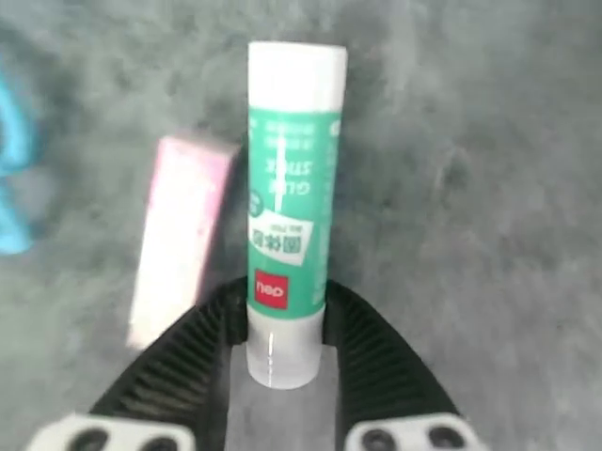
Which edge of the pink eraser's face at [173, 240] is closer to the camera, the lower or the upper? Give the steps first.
Normal (right, down, forward): (-0.06, 0.37, -0.93)
Result: Upper
